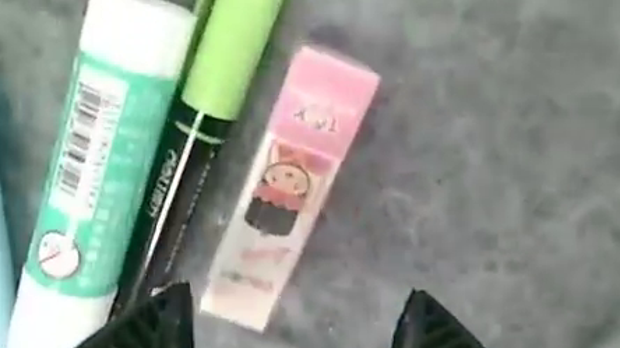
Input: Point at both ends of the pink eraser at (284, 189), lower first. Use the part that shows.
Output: (231, 322) and (338, 53)
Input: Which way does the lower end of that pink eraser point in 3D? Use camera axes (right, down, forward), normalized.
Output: x=-0.36, y=0.90, z=0.24
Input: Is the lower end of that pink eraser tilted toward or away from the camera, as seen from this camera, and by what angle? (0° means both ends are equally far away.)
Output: 17 degrees away.
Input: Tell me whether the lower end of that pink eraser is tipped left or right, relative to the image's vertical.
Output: Left.
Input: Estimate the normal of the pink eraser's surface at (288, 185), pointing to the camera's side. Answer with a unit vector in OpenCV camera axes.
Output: x=0.09, y=0.29, z=-0.95
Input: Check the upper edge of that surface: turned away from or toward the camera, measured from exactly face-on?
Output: Toward.
